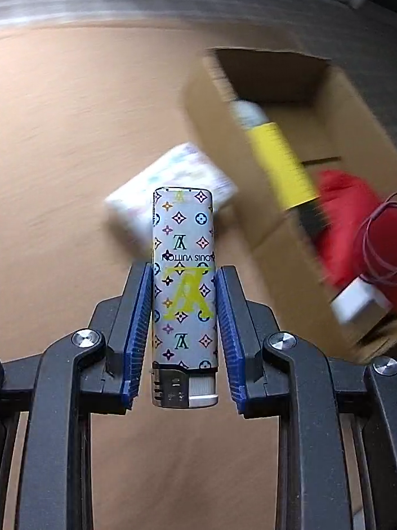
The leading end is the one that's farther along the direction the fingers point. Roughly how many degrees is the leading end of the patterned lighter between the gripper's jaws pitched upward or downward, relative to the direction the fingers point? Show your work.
Ends: upper column 183, row 186; lower column 185, row 408
Axis, lower to upper (right, down, forward): (-0.02, -0.96, 0.27)
Fingers: (-0.05, -0.49, 0.87)
Result: Upward by 45 degrees.
